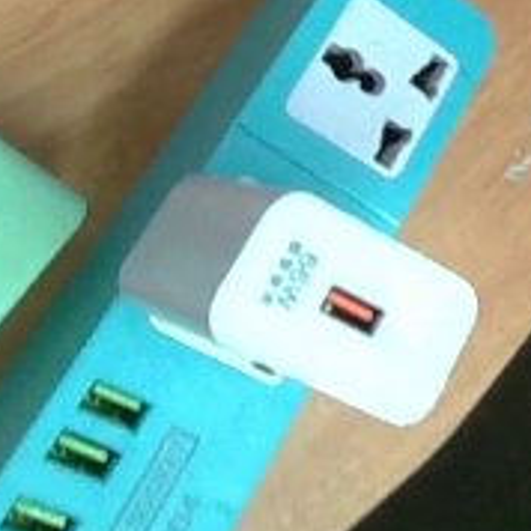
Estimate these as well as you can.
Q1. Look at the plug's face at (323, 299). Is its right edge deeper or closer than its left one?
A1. deeper

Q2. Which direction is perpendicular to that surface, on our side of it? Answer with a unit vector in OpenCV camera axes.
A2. x=0.38, y=0.11, z=-0.92

